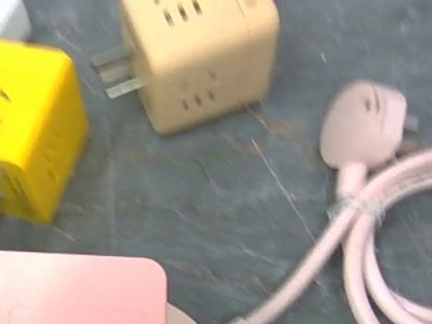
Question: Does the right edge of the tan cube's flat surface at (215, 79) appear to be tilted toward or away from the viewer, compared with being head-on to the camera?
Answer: Away

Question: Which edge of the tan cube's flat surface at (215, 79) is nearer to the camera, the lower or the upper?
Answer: Upper

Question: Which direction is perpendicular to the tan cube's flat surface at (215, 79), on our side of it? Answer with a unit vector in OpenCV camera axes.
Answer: [0.33, 0.82, -0.46]

